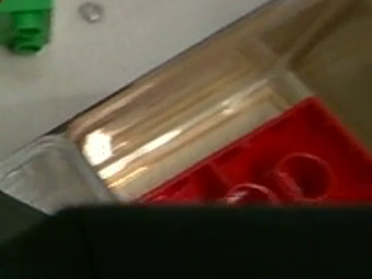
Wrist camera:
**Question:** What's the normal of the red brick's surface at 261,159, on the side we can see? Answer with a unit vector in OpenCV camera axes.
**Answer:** (0.16, -0.28, -0.95)

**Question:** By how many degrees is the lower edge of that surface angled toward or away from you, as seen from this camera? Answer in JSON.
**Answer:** {"direction": "toward", "degrees": 15}

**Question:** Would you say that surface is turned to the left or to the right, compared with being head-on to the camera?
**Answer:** right

